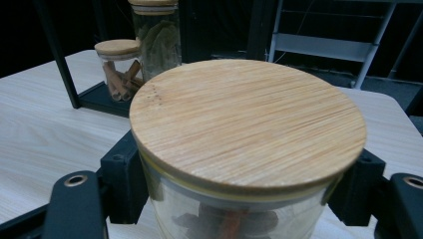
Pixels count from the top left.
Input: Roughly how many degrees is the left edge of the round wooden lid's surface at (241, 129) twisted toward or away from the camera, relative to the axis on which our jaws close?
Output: 1° toward
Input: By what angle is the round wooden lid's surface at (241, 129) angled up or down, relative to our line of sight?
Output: 50° up
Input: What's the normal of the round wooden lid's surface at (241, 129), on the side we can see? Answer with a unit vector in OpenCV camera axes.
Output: [0.03, -0.79, -0.61]
